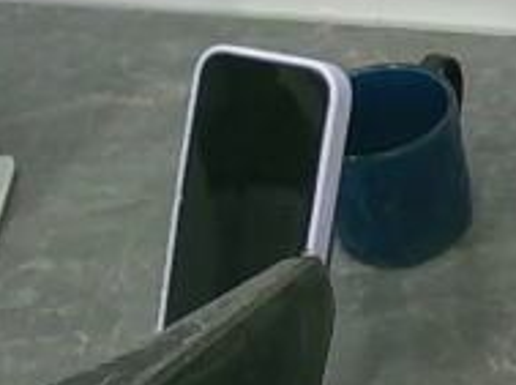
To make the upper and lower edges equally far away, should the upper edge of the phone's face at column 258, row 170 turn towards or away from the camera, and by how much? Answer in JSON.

{"turn": "away", "degrees": 2}

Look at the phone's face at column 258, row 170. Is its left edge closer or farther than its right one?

farther

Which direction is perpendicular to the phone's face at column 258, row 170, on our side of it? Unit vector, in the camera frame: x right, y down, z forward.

[-0.64, 0.05, -0.77]

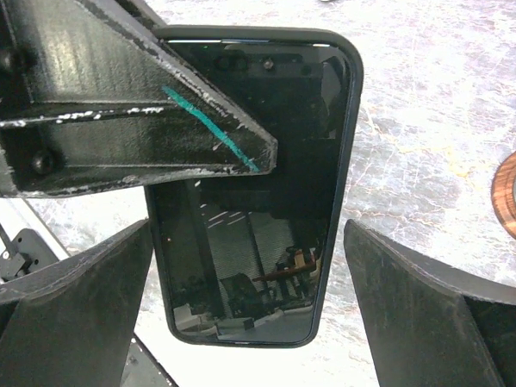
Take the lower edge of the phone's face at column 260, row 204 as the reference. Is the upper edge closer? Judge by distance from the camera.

yes

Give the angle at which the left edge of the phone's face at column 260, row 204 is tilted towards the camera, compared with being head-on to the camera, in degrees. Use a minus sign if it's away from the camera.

-2

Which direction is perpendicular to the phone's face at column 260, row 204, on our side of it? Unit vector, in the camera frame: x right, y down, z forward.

[-0.04, 0.48, -0.87]

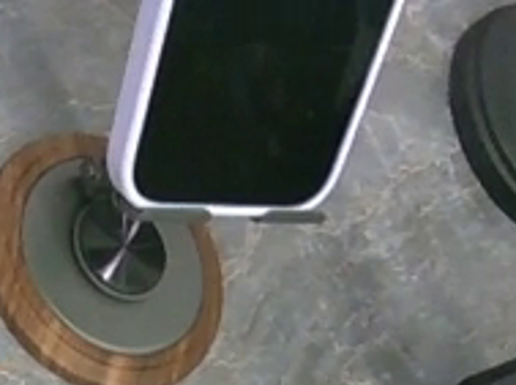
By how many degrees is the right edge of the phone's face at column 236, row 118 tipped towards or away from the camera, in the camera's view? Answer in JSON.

{"direction": "away", "degrees": 35}

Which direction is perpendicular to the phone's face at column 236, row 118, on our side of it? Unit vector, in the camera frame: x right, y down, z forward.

[0.55, 0.40, -0.73]

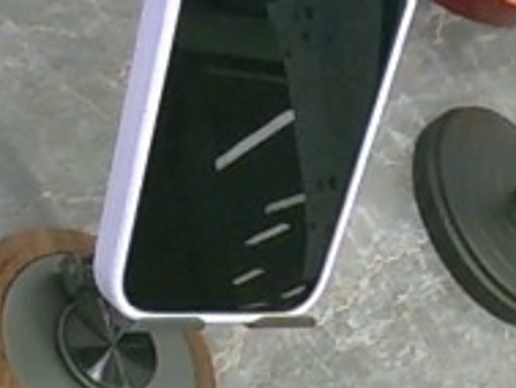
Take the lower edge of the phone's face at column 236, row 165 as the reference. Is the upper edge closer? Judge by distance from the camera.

yes

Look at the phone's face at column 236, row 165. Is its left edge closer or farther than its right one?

closer

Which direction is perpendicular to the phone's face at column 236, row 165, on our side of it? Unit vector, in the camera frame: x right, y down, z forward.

[0.58, 0.37, -0.72]

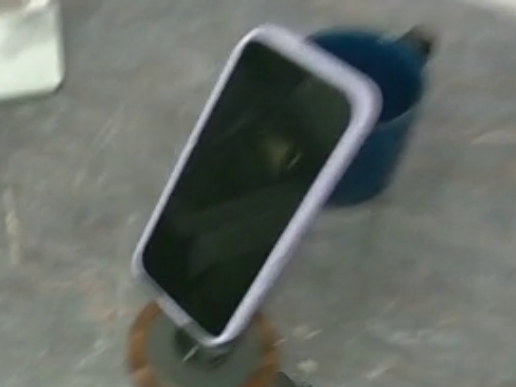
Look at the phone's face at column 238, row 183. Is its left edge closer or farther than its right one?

farther

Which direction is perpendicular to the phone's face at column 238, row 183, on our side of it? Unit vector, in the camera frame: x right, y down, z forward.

[-0.53, 0.07, -0.85]

